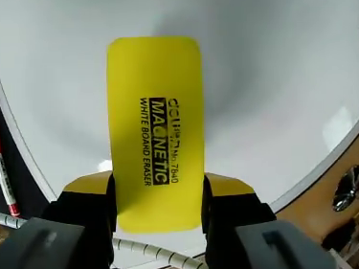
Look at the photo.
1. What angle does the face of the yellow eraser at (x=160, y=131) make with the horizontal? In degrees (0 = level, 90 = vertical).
11°
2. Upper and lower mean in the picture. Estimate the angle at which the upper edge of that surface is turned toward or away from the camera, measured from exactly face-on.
4° toward
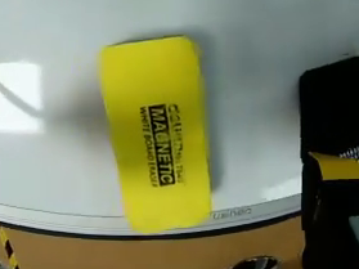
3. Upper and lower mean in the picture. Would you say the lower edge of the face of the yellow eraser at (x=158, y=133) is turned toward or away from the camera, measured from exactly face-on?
Away
